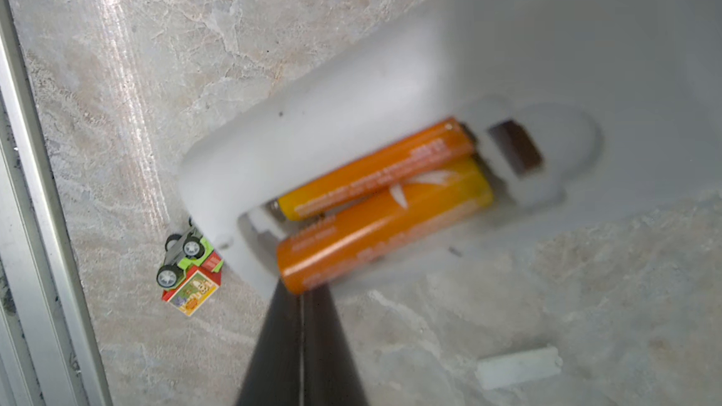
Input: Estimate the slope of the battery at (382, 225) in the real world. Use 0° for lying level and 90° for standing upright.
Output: 13°
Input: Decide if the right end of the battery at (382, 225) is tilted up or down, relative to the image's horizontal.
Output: Up
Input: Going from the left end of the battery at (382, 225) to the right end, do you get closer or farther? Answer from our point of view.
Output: Closer
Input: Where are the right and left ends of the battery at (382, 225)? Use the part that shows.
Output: (485, 177) and (280, 272)
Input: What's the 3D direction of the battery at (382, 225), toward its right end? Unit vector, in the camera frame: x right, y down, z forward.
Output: [0.87, -0.40, -0.28]
